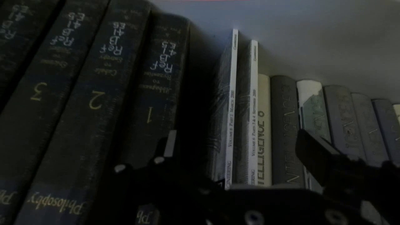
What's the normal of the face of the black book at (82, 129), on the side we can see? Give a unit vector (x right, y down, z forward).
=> x=0.09, y=-0.42, z=-0.90
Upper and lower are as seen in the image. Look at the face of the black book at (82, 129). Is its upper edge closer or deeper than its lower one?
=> deeper
